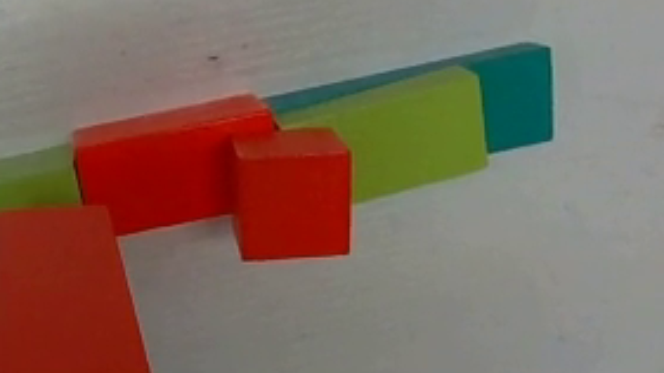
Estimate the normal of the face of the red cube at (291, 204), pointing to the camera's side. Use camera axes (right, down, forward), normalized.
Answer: (0.20, 0.27, -0.94)
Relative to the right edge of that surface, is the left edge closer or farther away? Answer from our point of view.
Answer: Closer.
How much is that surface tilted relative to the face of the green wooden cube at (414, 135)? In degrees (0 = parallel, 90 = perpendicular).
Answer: 5 degrees.
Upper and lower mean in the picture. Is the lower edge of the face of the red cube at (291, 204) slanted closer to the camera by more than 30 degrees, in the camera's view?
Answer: No.
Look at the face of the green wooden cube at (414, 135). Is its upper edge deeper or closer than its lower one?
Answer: Closer.
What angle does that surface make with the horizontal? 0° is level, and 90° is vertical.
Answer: 2 degrees.
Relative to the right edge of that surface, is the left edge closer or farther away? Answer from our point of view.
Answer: Closer.
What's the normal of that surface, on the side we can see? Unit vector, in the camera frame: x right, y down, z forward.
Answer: (0.27, 0.24, -0.93)
